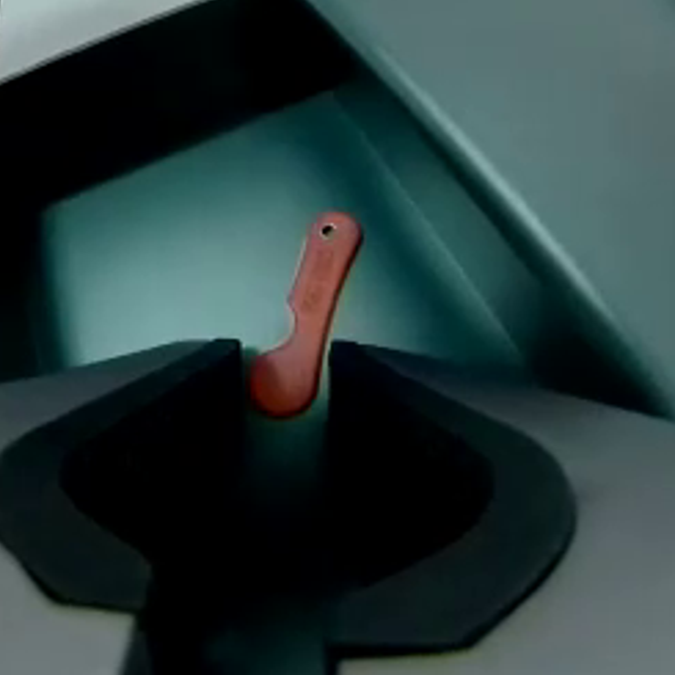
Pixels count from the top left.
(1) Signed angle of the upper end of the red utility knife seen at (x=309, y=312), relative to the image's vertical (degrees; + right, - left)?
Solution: 18
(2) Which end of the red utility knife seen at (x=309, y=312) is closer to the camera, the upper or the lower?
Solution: The lower end
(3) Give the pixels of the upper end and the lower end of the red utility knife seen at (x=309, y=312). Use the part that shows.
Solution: (x=341, y=211) and (x=274, y=418)
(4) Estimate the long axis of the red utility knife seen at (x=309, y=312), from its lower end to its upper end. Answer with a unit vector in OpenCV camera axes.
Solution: x=0.28, y=-0.95, z=0.11
